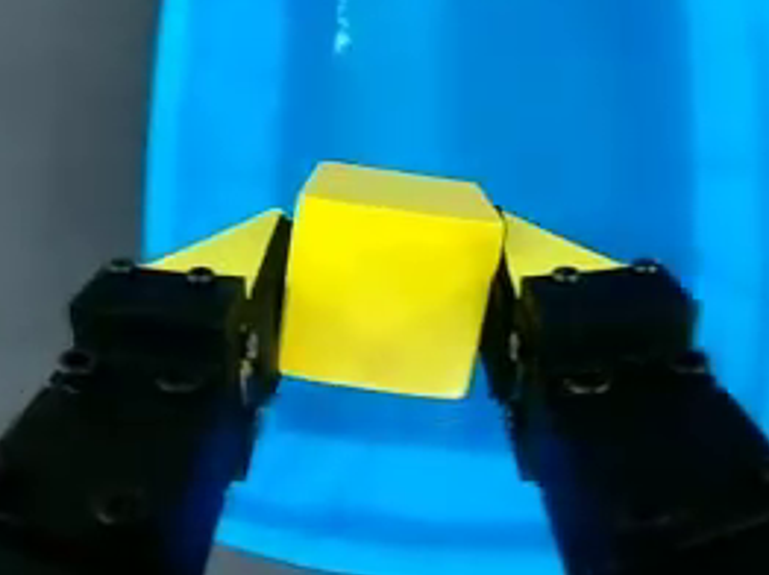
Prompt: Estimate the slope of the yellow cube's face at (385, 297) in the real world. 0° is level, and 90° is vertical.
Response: 13°

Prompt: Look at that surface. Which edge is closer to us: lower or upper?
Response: upper

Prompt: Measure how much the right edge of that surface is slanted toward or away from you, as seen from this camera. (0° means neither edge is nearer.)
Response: toward by 4°

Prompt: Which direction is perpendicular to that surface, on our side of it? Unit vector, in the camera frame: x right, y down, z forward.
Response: (-0.07, 0.36, -0.93)

